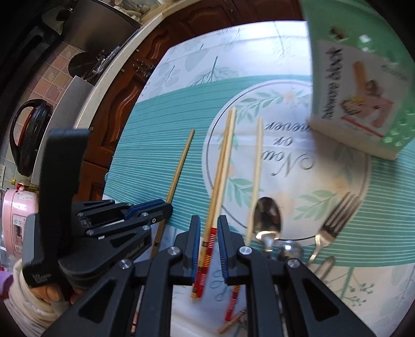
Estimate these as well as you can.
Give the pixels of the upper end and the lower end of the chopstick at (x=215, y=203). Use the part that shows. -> (x=232, y=107) and (x=195, y=298)
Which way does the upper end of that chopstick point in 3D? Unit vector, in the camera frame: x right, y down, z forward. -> x=0.19, y=-0.95, z=0.24
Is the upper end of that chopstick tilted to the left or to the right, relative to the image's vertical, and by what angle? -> to the right by 11 deg
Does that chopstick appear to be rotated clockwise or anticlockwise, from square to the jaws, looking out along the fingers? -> clockwise
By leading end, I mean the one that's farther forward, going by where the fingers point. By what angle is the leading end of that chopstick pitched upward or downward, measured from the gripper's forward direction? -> upward by 64 deg
